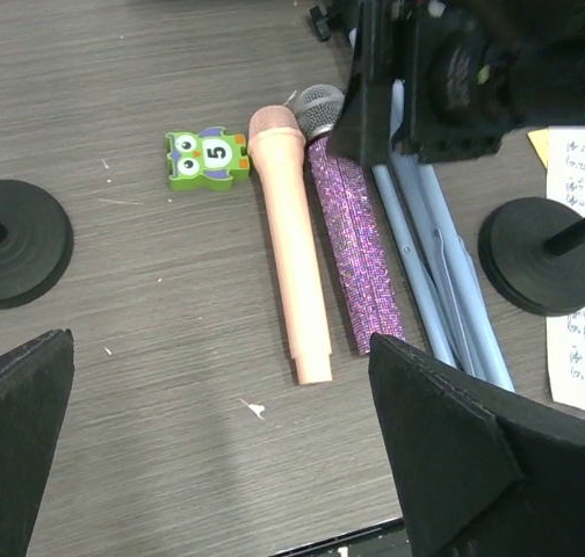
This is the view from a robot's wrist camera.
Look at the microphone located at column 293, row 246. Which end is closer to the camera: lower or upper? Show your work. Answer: Ends: lower column 316, row 382; upper column 270, row 106
Axis, upper to lower (right, down, forward): [0.16, 0.96, -0.23]
Result: lower
